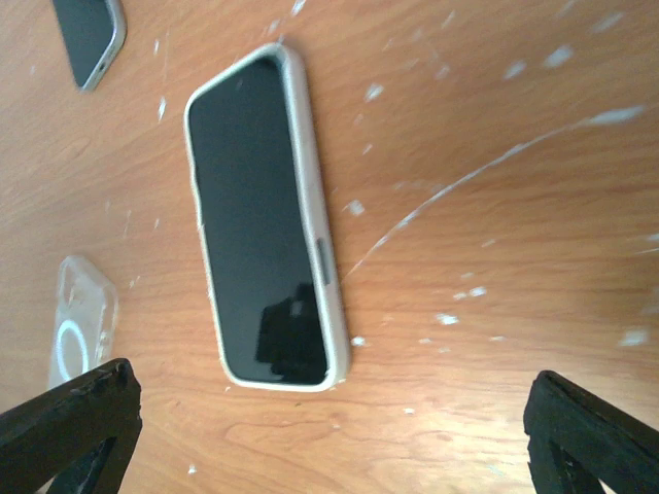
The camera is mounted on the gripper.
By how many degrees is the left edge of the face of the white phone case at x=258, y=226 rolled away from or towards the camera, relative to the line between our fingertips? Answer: 36° away
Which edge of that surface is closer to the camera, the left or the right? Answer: Right
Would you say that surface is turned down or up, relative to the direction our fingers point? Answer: Up
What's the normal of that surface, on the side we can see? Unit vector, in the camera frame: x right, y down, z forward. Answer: x=-0.60, y=0.06, z=-0.80
